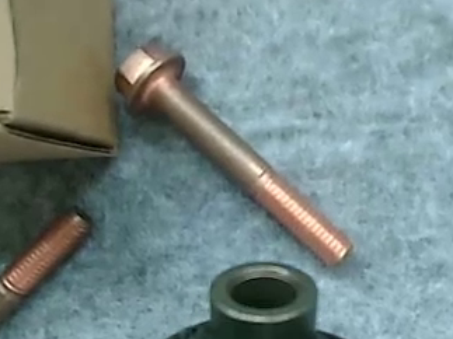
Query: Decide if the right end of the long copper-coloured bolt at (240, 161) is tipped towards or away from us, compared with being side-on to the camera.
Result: Towards us
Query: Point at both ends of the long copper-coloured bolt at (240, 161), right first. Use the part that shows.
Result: (344, 257) and (127, 58)
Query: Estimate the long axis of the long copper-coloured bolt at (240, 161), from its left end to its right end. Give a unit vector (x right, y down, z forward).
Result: x=0.72, y=0.67, z=-0.17
